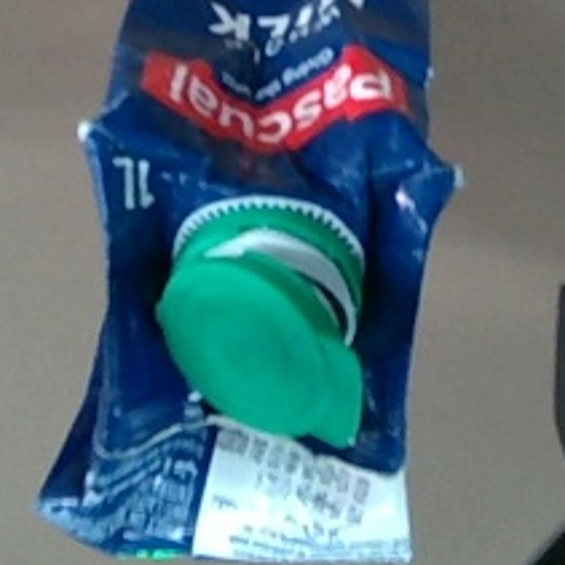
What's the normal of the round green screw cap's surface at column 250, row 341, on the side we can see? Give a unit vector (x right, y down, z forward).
[-0.35, 0.58, -0.73]
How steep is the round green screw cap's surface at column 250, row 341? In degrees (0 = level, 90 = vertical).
16 degrees
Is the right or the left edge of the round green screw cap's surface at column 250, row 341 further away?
Left
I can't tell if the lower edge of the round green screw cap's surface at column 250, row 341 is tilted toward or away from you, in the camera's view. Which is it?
Away
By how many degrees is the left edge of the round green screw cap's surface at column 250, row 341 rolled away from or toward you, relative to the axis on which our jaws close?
19 degrees away
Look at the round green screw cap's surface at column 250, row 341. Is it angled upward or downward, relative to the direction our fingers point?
Down
